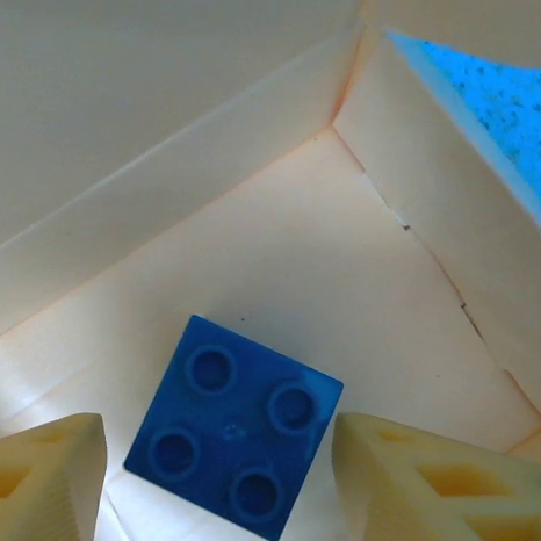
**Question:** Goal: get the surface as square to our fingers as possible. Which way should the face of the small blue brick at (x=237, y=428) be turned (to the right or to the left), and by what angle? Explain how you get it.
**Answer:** Normal (right, down, forward): (0.10, -0.14, -0.99)
Fingers: (-0.11, -0.45, 0.89)
Result: Turn it 1 deg right

